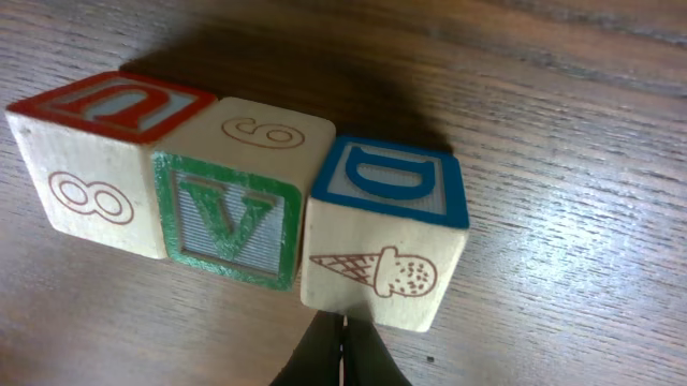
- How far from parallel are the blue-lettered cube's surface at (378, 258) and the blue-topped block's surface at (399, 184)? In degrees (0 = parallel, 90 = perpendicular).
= 87 deg.
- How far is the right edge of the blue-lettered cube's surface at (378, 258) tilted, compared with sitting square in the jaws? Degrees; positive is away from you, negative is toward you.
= -9
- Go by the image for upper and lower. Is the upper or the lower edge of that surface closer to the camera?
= Upper.
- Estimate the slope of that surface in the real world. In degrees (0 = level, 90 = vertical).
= 3 deg.
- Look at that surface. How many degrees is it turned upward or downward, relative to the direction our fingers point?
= Down by 6 deg.
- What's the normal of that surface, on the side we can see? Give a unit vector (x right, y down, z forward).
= (-0.16, 0.51, -0.85)
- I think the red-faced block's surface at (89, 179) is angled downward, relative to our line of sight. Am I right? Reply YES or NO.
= YES
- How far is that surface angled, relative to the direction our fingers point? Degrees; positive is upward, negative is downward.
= -7
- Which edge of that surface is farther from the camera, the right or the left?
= Left.
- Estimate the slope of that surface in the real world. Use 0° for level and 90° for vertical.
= 1 deg.
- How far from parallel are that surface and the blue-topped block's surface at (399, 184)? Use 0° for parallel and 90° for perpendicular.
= 88 deg.
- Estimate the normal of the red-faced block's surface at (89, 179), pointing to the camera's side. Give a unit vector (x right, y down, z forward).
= (-0.19, 0.52, -0.83)
